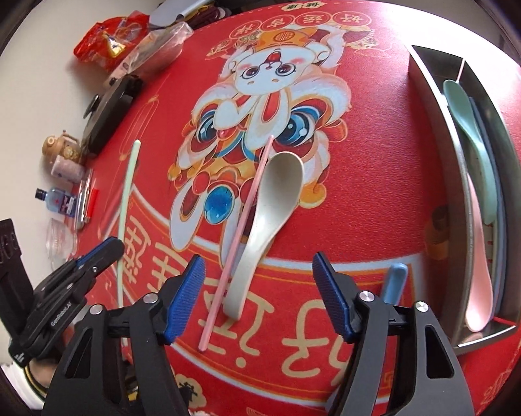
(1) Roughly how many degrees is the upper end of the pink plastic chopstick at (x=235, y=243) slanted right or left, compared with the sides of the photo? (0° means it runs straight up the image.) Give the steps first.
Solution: Ends: upper (x=272, y=135); lower (x=201, y=351)
Result: Right by 18°
